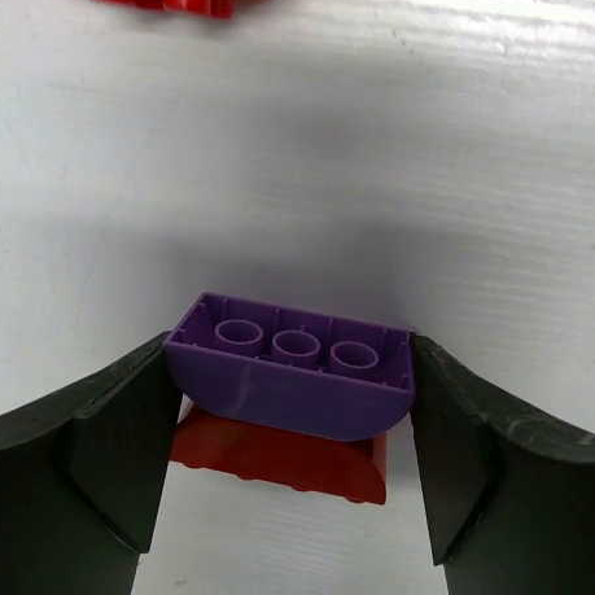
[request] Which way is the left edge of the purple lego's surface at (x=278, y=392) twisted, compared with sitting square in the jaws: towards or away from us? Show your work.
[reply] Normal (right, down, forward): [-0.18, 0.53, -0.83]
Line between the fingertips: [1.00, 0.00, -0.04]
Result: Away.
